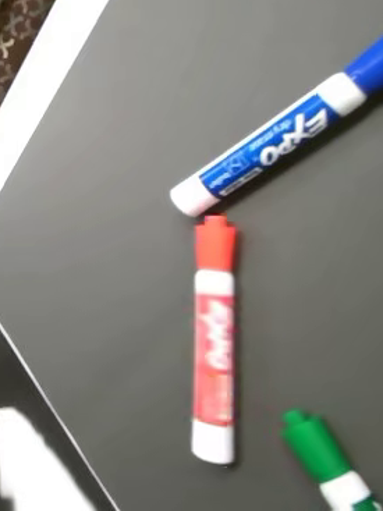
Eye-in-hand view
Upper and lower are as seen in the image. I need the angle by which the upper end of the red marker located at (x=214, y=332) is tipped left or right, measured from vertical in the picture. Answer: 0°
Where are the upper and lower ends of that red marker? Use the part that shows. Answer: (x=213, y=214) and (x=213, y=463)
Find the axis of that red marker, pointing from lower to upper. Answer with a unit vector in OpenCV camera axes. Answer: [0.03, -1.00, -0.01]
